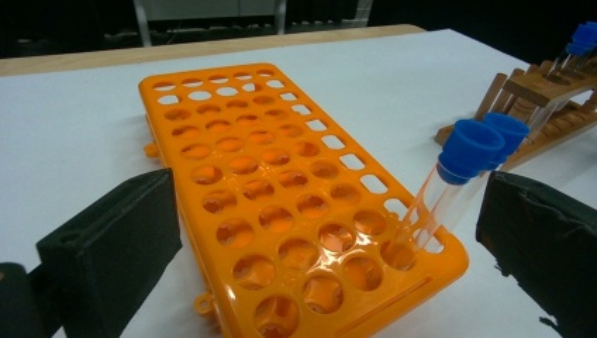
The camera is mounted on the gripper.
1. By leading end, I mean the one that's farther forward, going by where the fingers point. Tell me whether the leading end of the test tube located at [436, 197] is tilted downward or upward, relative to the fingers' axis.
down
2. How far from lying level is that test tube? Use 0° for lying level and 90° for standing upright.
83°
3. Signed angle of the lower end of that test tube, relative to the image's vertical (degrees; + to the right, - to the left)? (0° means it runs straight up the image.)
-33
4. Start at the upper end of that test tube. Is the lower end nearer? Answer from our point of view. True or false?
false
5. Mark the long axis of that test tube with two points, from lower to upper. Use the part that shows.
[392, 266] and [483, 123]
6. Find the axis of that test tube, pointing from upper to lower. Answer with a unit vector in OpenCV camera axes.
[-0.05, 0.67, 0.74]
